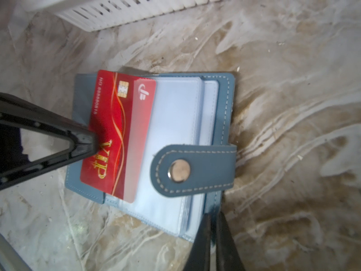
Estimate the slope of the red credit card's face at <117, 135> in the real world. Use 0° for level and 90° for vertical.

5°.

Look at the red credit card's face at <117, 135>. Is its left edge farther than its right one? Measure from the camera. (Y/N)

Y

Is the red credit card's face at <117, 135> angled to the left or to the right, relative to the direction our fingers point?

Left.

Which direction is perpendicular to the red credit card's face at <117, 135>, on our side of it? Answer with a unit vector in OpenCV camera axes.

(-0.47, -0.01, -0.88)

